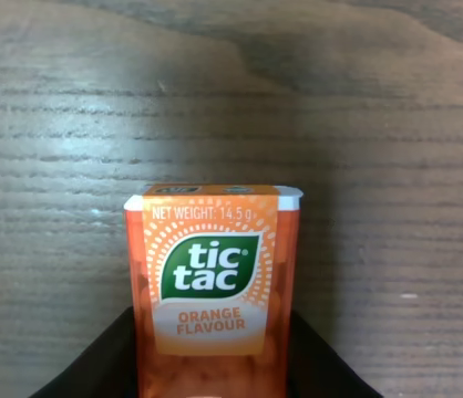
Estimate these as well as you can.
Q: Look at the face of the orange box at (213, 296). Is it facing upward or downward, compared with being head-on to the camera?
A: down
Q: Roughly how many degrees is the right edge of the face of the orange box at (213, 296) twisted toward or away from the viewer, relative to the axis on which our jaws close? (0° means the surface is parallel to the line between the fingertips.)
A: away by 3 deg
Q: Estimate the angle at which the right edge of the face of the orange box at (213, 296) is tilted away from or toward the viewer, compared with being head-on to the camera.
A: away by 1 deg
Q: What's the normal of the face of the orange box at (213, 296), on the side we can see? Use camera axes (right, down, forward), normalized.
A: x=0.06, y=0.14, z=-0.99
